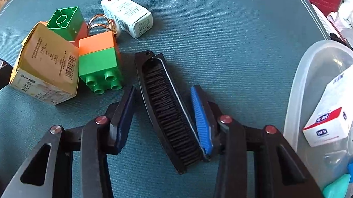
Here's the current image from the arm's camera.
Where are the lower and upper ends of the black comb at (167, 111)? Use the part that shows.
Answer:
(191, 170) and (144, 50)
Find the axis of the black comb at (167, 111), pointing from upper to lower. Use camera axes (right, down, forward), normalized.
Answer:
(0.37, 0.87, -0.32)
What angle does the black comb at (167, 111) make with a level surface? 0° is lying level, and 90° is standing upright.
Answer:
0 degrees.
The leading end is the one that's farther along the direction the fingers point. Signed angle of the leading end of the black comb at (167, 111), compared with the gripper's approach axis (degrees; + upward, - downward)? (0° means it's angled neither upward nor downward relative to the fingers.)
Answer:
36
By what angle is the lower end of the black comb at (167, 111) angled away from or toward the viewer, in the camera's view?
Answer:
19 degrees toward the viewer.
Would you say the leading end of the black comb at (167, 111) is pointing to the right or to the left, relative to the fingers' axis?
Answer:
To the left.
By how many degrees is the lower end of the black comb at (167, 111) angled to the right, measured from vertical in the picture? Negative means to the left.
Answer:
22
